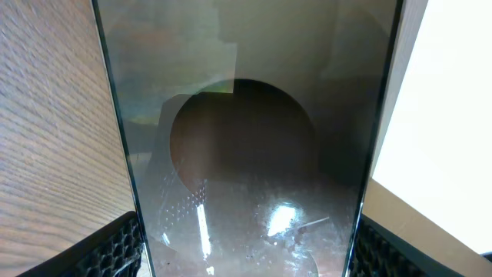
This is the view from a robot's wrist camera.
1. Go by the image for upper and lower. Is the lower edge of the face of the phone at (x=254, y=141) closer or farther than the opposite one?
farther
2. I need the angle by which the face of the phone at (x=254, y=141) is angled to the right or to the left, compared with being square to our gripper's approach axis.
left by 4°
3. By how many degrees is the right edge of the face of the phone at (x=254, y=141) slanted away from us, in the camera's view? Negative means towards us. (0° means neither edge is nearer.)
-3
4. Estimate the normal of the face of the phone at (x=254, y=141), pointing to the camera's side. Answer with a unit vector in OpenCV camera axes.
x=-0.08, y=0.35, z=-0.93
